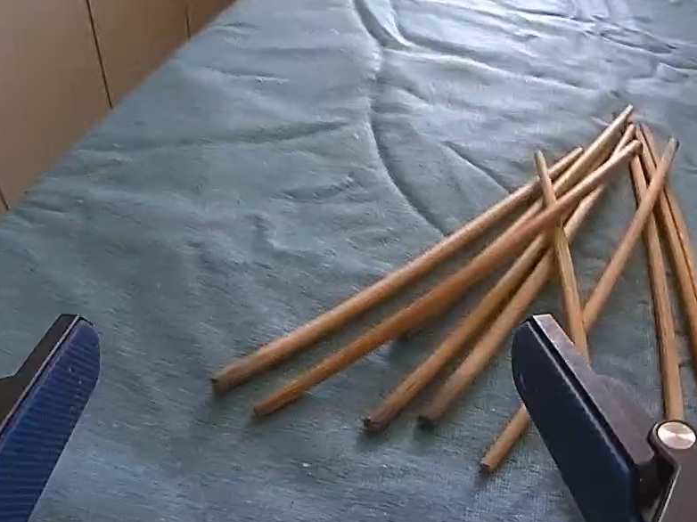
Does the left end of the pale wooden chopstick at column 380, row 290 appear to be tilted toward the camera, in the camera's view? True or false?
True
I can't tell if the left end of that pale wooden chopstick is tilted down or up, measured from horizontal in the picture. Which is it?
Down
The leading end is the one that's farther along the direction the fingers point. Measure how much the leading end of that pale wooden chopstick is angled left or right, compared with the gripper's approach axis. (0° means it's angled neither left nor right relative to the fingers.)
Right by 58°
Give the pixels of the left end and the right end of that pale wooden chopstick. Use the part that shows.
column 214, row 387 and column 539, row 184
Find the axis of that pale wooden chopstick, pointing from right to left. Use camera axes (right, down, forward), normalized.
(-0.78, 0.45, -0.44)
